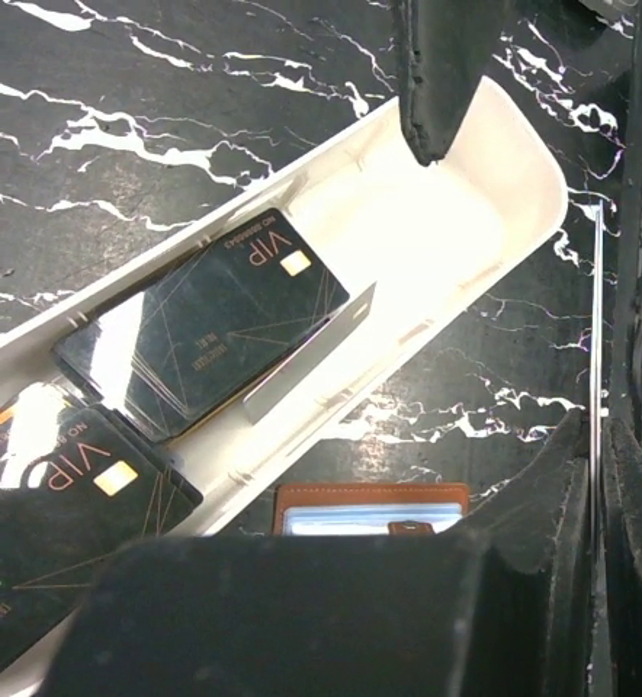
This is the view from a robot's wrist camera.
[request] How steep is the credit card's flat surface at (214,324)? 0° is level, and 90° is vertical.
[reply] 1 degree
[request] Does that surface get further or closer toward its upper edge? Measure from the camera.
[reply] further
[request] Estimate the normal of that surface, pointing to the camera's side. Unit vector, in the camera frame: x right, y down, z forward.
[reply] x=0.18, y=-0.14, z=-0.97
